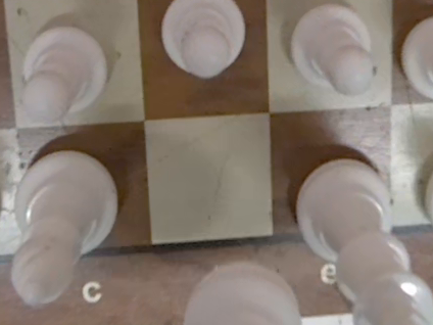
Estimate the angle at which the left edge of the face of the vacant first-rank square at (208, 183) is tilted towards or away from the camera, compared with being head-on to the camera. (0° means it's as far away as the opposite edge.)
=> 2° towards.
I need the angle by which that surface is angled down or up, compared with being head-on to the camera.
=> 21° down.
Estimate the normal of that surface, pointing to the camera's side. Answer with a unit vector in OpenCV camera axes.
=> [0.04, 0.34, -0.94]
